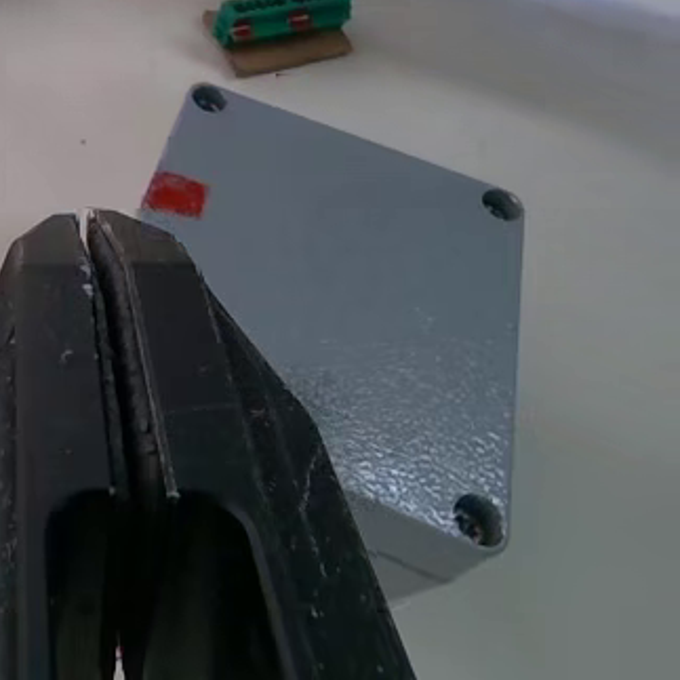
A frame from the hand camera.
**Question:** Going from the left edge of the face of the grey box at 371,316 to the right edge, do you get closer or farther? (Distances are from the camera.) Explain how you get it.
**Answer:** Normal (right, down, forward): x=0.40, y=-0.44, z=-0.81
Result: Farther.

